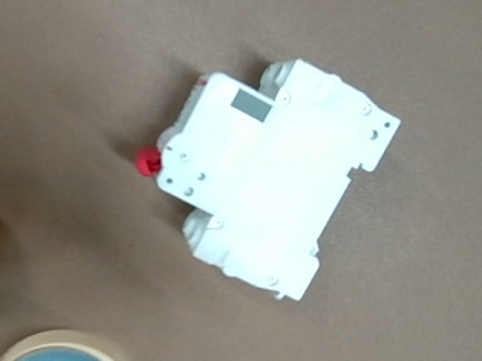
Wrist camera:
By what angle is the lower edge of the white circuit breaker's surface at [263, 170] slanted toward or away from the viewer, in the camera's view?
8 deg away
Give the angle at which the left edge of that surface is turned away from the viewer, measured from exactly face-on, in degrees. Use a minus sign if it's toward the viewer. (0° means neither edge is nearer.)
-13
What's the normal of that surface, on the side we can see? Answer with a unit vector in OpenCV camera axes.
[0.19, 0.15, -0.97]
